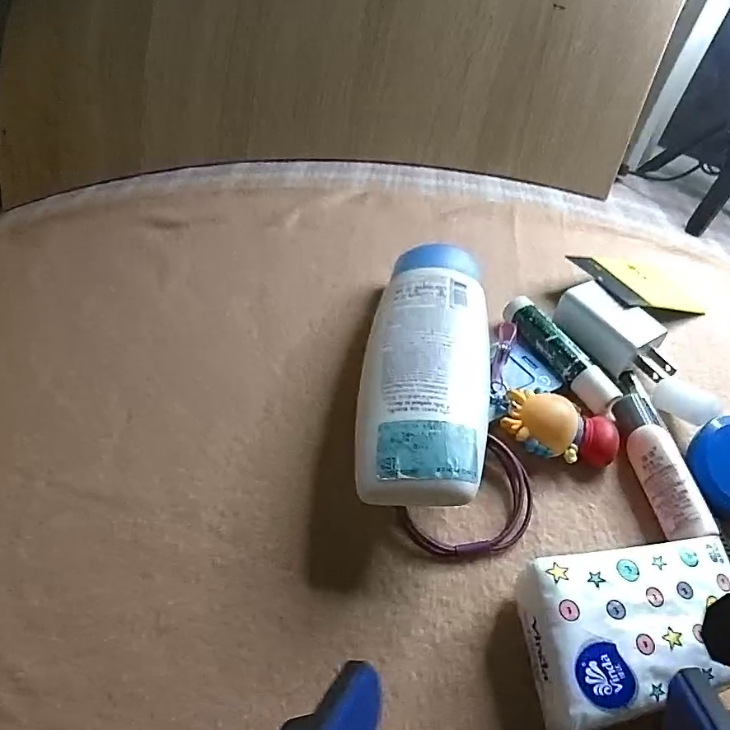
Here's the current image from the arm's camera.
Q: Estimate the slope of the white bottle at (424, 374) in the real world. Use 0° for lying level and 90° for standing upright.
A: 2 degrees
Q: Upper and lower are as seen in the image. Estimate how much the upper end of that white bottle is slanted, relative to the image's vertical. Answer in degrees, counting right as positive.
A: 3
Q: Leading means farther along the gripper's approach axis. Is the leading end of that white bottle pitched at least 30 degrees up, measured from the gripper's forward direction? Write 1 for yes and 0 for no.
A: 1
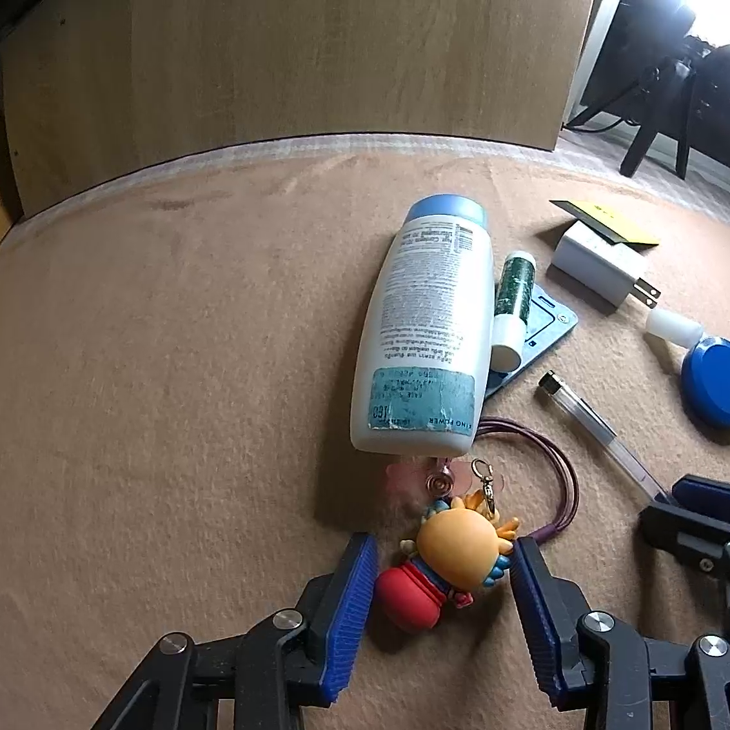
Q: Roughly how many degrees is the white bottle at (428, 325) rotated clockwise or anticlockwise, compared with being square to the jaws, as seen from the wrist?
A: clockwise by 6 degrees
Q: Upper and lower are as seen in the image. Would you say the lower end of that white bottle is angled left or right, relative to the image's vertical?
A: left
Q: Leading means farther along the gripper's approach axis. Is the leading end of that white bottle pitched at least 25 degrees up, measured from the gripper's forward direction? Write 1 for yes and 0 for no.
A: 1
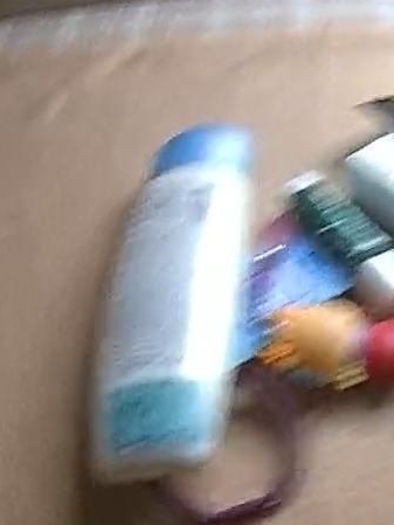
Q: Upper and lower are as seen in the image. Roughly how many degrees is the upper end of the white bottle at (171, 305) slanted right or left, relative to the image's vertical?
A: right by 9 degrees
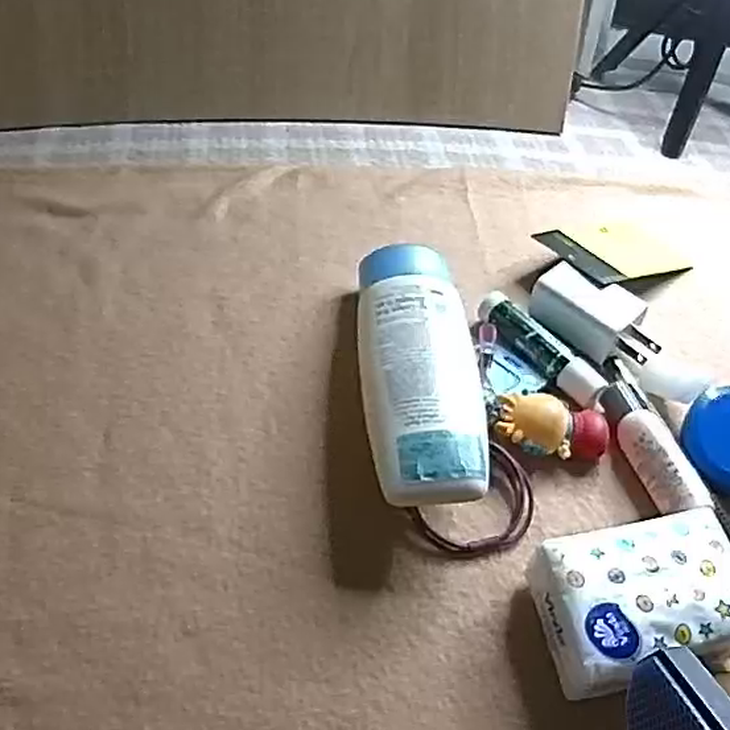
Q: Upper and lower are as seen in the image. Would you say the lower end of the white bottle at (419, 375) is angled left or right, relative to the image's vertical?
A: right
